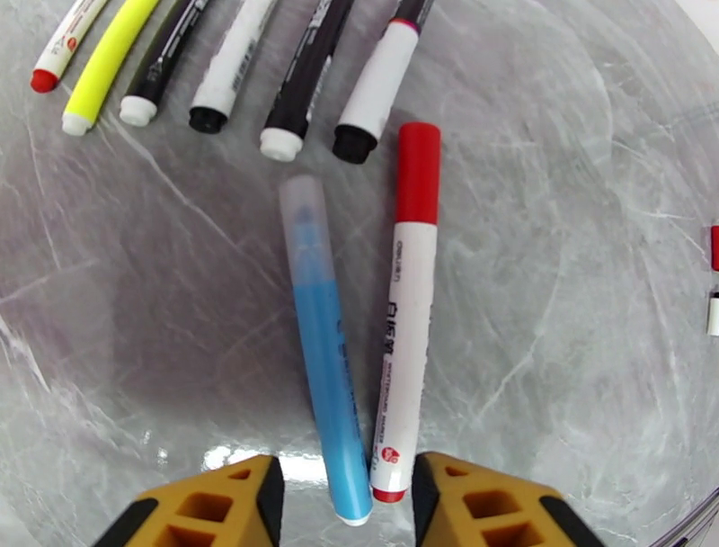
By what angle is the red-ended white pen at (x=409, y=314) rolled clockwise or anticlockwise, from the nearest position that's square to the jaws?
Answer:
clockwise by 5°
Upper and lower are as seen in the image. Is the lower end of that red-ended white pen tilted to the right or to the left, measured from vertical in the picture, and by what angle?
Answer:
left by 5°
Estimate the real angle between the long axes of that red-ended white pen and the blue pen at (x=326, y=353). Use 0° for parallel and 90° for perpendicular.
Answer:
13°
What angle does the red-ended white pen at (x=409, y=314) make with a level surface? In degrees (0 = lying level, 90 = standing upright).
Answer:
1°
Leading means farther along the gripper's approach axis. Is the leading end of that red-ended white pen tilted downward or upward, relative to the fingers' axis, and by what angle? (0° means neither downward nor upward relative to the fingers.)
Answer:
up by 62°
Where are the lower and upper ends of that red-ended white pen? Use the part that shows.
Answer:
(x=387, y=502) and (x=420, y=122)
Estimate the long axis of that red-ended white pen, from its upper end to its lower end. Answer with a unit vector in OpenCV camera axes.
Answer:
(-0.08, 1.00, -0.04)
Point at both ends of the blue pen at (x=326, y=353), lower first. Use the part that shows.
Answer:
(x=357, y=525) and (x=299, y=176)
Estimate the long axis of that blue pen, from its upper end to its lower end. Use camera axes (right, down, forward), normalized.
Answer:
(0.15, 0.99, 0.00)
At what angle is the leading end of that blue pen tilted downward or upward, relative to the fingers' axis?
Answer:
up by 64°
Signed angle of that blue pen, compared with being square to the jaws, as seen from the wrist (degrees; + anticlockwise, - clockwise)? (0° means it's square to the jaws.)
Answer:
10
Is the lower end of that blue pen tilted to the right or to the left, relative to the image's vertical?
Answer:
right
